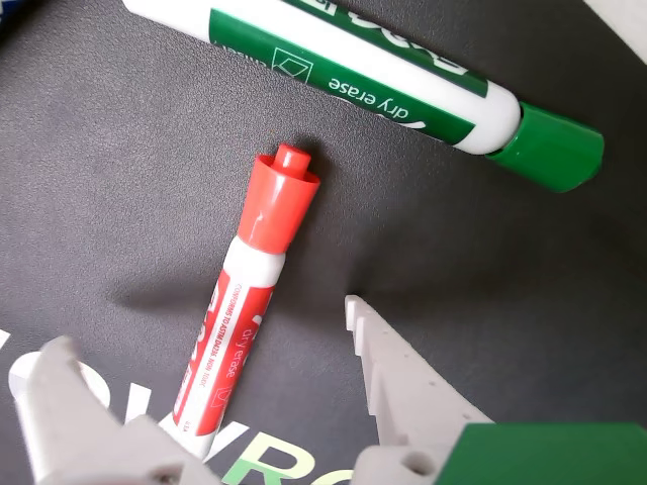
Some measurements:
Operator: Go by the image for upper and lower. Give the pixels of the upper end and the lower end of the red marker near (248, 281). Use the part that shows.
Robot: (298, 149) and (184, 455)
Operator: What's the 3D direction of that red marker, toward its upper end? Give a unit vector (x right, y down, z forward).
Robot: (0.40, -0.88, -0.28)
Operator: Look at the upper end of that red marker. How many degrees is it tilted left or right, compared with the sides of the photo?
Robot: right by 20°
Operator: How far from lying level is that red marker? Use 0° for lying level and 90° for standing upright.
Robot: 1°
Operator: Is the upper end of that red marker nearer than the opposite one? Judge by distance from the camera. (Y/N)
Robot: Y
